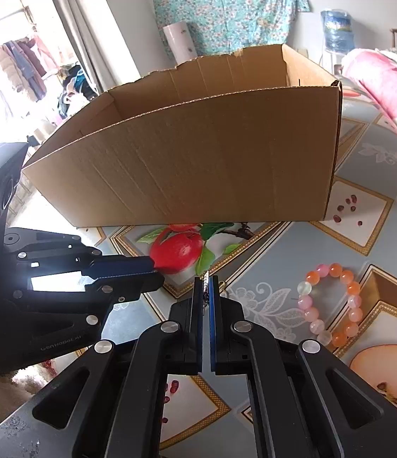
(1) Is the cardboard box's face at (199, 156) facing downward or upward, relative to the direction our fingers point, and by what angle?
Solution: 44 degrees down
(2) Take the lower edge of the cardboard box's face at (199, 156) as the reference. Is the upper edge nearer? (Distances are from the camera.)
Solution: yep
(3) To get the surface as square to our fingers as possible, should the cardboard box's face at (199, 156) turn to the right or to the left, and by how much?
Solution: turn it 12 degrees right
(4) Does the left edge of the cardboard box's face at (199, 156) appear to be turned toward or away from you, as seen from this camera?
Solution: away
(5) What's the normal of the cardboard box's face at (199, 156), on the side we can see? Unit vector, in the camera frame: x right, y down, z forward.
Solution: (-0.18, 0.84, -0.51)
